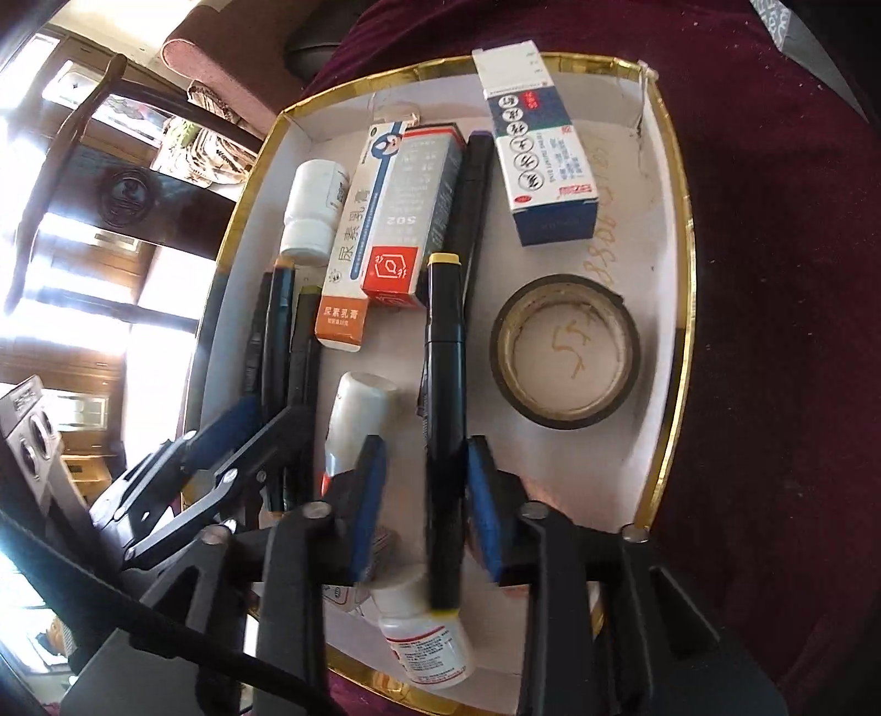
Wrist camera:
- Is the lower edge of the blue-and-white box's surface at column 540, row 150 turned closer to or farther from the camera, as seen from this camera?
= Closer.
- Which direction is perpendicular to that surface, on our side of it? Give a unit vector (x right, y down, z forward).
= x=-0.37, y=-0.12, z=-0.92
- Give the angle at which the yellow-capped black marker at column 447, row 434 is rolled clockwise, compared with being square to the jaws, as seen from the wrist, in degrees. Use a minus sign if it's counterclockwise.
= 0
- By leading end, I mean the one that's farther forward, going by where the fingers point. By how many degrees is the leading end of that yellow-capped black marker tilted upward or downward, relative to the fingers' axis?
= Up by 68°.
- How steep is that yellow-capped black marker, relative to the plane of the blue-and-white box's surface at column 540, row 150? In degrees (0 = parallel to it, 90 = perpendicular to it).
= 1°.
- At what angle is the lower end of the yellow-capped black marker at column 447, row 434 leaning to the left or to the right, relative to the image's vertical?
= 0°.
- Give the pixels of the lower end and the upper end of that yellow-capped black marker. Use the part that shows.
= column 444, row 614 and column 445, row 251
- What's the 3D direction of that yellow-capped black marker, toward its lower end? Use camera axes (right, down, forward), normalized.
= x=0.01, y=0.99, z=-0.15
